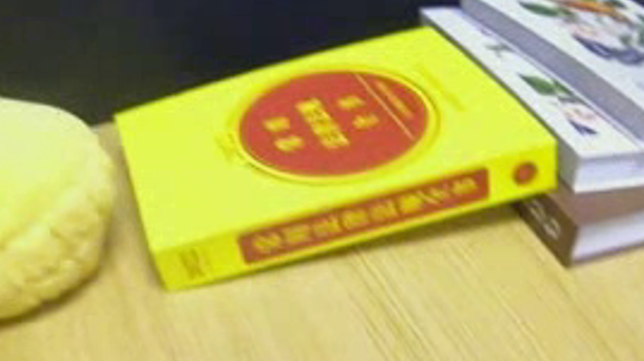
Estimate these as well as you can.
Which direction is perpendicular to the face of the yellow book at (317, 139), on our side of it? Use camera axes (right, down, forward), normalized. [-0.13, -0.76, -0.64]
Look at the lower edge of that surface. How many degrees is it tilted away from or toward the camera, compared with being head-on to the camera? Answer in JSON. {"direction": "toward", "degrees": 53}
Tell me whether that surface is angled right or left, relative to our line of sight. left
